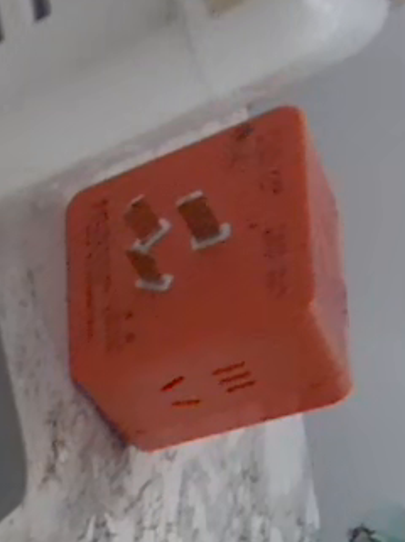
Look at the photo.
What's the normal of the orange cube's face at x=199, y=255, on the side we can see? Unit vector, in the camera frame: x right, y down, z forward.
(-0.14, -0.29, -0.95)

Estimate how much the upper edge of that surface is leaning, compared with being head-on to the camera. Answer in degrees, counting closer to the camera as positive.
-18

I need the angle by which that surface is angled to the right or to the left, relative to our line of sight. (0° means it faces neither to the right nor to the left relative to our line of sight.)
9 degrees to the left

